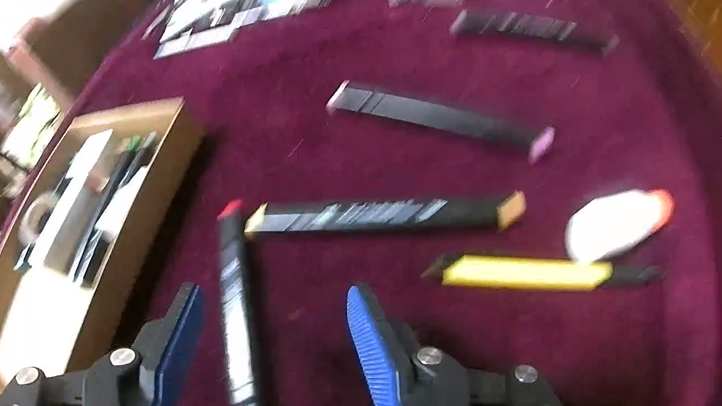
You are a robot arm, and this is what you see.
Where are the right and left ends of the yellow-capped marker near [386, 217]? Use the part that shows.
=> [526, 210] and [245, 221]
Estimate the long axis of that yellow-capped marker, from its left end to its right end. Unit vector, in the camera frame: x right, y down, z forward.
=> x=0.98, y=-0.05, z=-0.19
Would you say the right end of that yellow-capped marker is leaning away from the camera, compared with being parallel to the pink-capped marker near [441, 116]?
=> Yes.
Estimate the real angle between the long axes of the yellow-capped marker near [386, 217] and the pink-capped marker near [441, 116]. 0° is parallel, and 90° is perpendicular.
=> 25°.
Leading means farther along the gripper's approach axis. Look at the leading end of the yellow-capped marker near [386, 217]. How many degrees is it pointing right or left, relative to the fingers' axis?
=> Left by 66°.
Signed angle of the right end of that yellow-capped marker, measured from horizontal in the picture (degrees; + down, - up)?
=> -2
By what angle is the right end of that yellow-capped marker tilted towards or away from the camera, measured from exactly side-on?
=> Towards by 8°.
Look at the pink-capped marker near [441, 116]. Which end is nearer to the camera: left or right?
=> Right.
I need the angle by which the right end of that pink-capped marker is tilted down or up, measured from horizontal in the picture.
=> Down by 14°.
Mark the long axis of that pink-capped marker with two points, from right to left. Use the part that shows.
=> [551, 148] and [328, 94]
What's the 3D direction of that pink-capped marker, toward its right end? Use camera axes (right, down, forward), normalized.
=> x=0.86, y=0.31, z=-0.40
